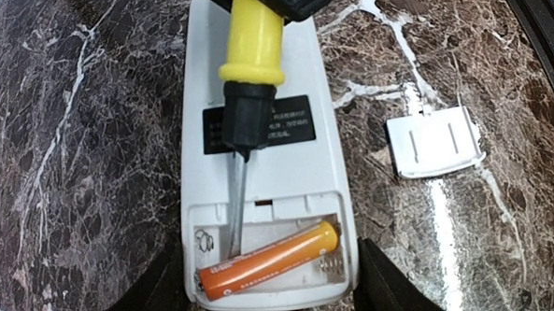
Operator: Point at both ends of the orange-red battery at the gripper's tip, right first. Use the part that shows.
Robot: (x=335, y=230) and (x=202, y=288)
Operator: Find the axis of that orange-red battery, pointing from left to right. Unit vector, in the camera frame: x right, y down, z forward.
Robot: x=0.90, y=-0.40, z=0.16
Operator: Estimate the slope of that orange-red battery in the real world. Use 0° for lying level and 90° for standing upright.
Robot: 9°
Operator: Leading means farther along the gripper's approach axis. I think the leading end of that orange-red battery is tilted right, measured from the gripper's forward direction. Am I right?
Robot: yes
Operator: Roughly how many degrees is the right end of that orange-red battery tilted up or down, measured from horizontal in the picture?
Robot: 24° up
